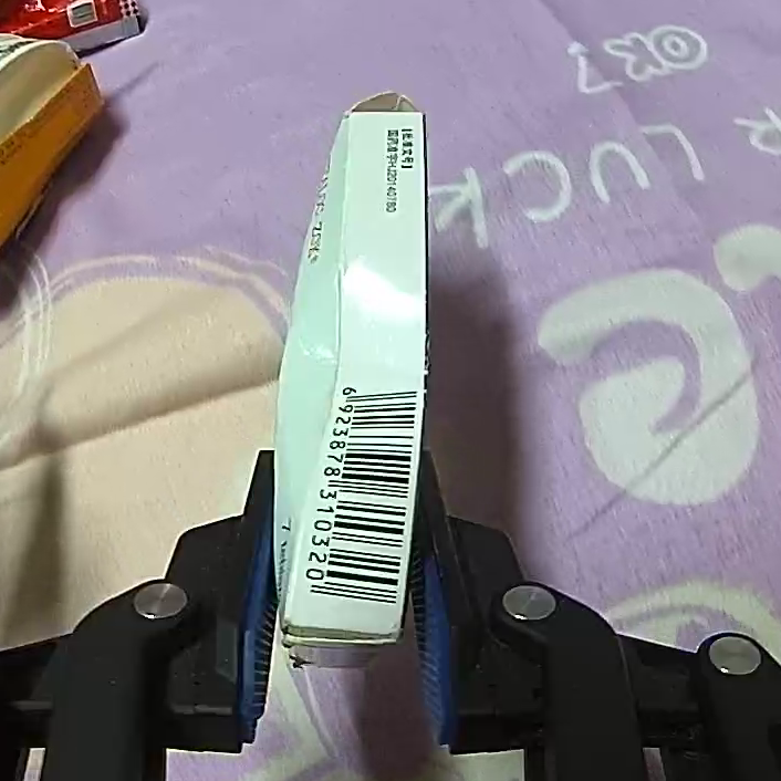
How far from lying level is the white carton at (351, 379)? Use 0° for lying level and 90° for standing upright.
2°.
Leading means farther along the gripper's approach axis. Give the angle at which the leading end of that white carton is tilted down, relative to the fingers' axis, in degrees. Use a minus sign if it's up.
-40
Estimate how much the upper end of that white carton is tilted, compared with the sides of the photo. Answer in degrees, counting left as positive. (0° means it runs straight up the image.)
-4
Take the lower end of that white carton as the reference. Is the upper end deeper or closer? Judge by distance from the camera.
Deeper.
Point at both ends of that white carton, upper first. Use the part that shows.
(372, 93) and (328, 663)
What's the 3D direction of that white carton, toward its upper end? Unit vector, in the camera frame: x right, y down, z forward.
[0.04, -0.88, 0.47]
